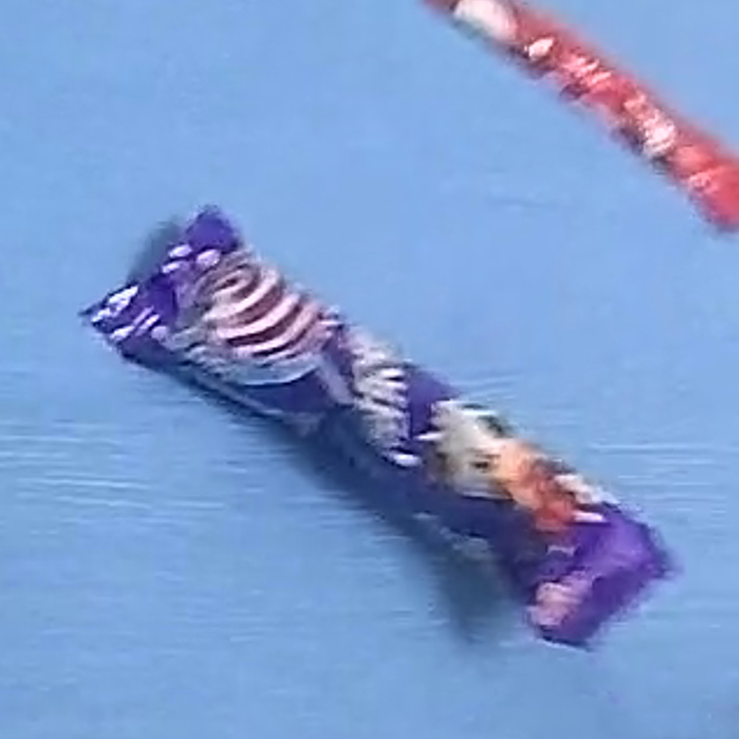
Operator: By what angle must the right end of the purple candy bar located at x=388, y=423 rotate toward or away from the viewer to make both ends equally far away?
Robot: Turn it away from the viewer by 4°
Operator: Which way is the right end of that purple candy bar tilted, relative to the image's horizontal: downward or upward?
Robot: Down
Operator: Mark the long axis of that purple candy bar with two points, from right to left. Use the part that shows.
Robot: x=644, y=614 and x=121, y=246
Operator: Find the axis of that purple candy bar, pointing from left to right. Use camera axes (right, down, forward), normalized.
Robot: x=0.83, y=0.54, z=-0.10
